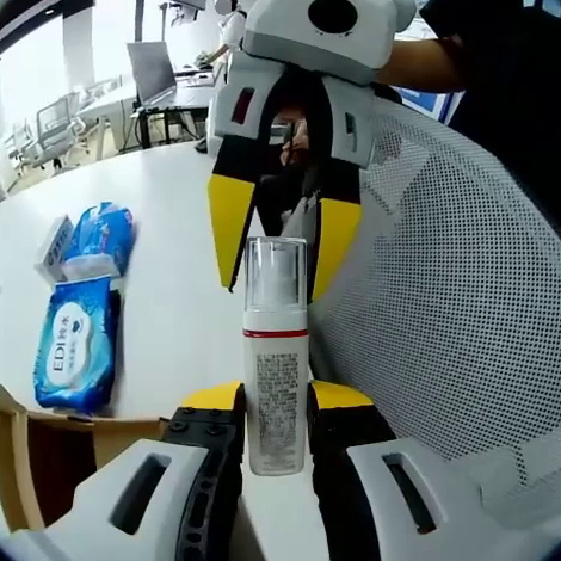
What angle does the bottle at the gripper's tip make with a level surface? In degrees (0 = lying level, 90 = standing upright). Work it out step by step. Ends: upper (272, 237); lower (279, 474)
Axis, lower to upper (right, down, forward): x=-0.03, y=-1.00, z=0.06
Up: x=0.08, y=-0.60, z=-0.79
Result: 33 degrees
